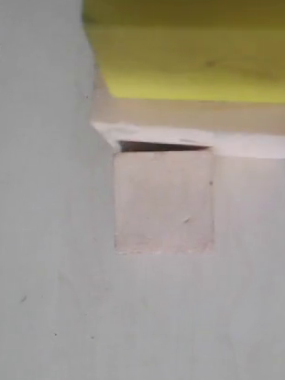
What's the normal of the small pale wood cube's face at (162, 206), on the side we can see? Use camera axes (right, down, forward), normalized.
x=-0.03, y=0.02, z=-1.00

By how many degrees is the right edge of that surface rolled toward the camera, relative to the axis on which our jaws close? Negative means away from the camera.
3

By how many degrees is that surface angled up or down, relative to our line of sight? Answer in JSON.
{"direction": "down", "degrees": 3}

